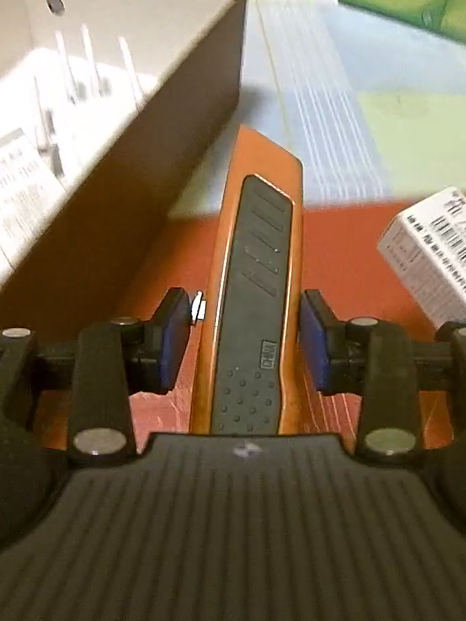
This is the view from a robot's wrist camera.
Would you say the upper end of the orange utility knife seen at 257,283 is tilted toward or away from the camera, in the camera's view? Away.
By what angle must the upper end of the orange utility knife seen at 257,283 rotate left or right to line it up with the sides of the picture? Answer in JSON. {"turn": "left", "degrees": 4}
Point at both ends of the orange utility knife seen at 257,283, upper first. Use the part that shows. 267,127 and 246,438
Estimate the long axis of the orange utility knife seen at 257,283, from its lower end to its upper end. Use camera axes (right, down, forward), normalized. (0.08, -0.91, 0.40)
